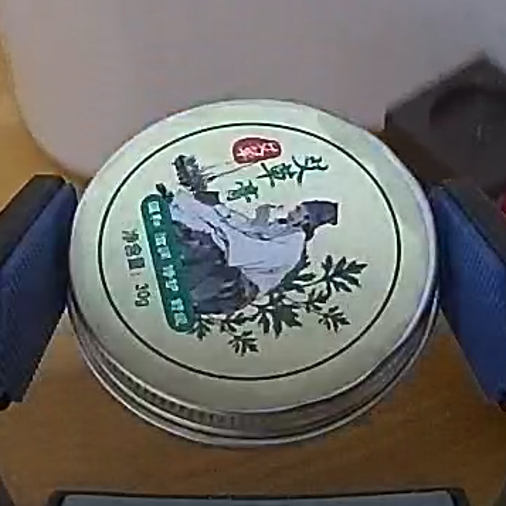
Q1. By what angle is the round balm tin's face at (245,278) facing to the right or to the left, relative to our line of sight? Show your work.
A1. Normal (right, down, forward): x=-0.02, y=-0.44, z=-0.90
Result: to the left by 2 degrees

